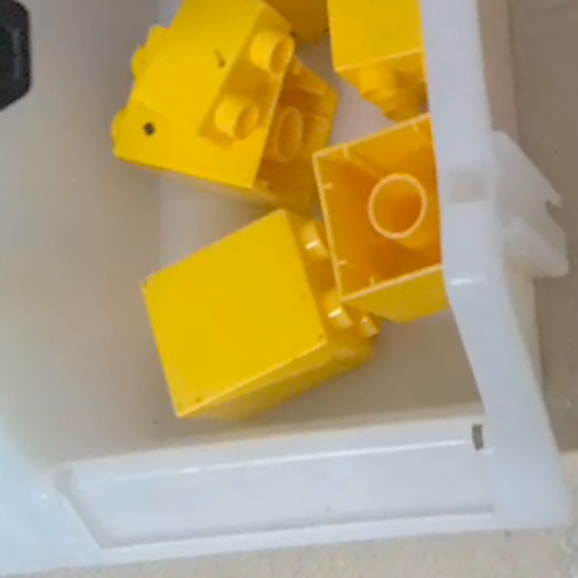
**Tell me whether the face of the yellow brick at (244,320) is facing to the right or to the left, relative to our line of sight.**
Left

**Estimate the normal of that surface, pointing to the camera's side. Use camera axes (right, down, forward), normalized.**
[-0.39, -0.13, -0.91]

